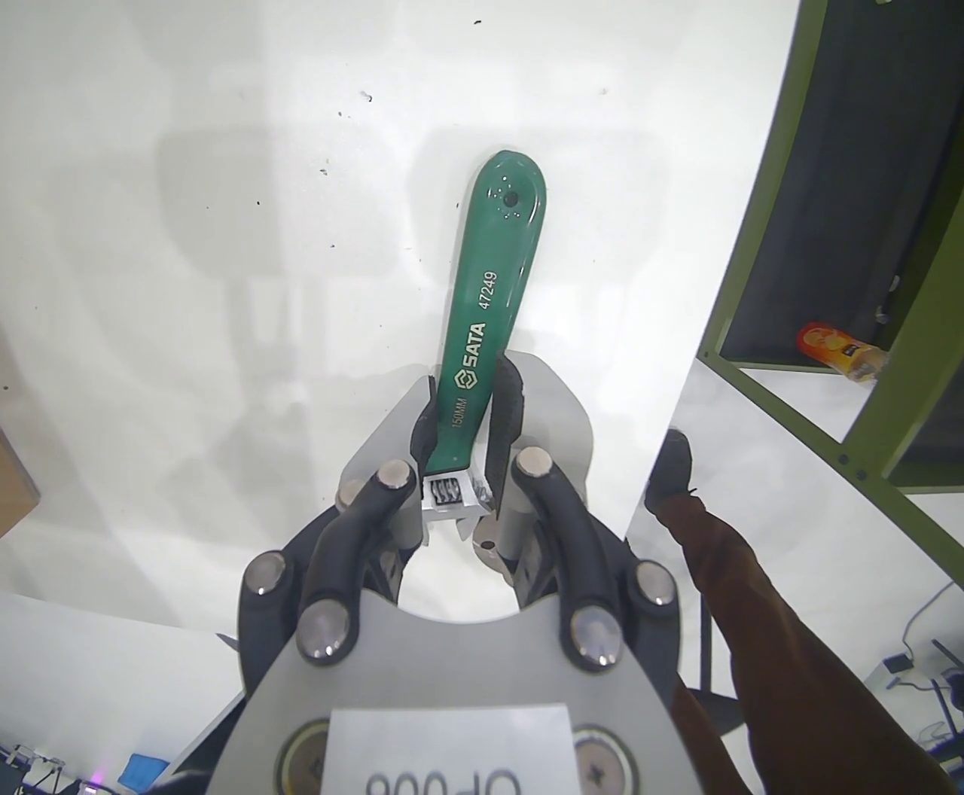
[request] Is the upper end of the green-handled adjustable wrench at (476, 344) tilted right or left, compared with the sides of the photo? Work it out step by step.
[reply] Ends: upper (519, 152); lower (435, 521)
Result: right
